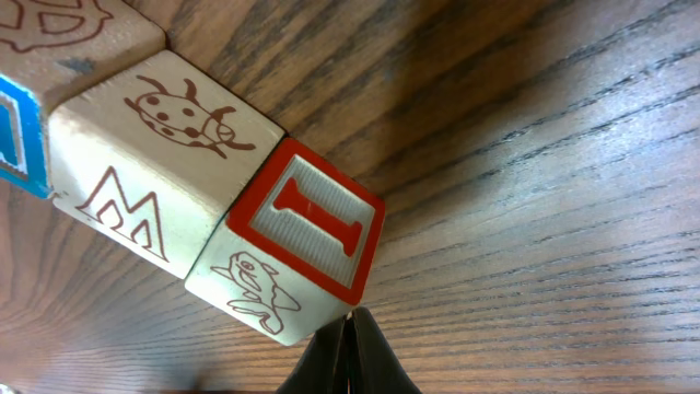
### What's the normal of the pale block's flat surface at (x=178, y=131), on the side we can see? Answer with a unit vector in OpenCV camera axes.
x=0.53, y=-0.44, z=-0.73

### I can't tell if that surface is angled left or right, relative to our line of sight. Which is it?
Right.

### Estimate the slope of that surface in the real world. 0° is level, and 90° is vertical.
83°.

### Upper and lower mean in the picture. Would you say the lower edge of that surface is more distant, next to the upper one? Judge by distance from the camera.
No.

